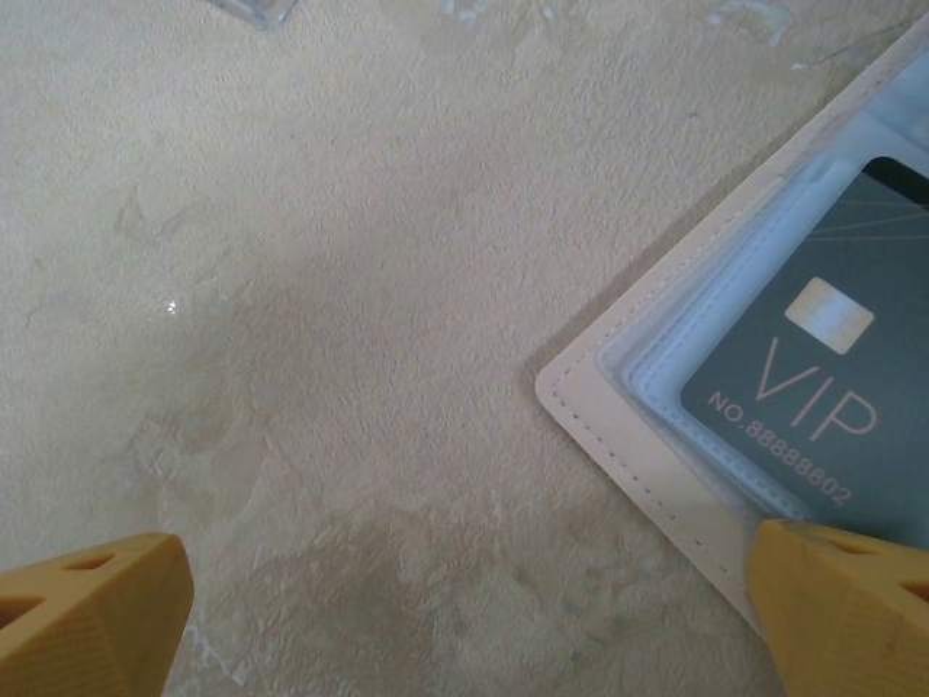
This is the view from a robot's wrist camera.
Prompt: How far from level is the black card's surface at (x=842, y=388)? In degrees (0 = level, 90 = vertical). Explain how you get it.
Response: Normal (right, down, forward): [-0.26, -0.13, -0.96]
Up: [-0.22, -0.13, -0.97]
Result: 2°

